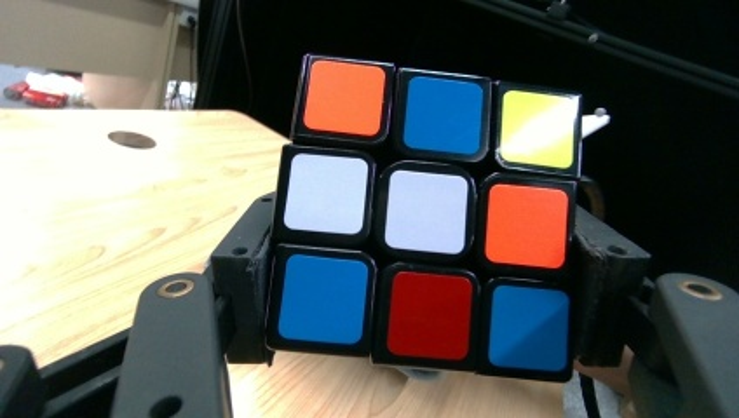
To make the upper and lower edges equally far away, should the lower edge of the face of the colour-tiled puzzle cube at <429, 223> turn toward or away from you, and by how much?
Turn it 4 degrees away from me.
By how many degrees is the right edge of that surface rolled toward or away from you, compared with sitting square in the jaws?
1 degree toward.
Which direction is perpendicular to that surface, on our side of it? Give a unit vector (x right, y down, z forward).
(-0.01, -0.10, -0.99)
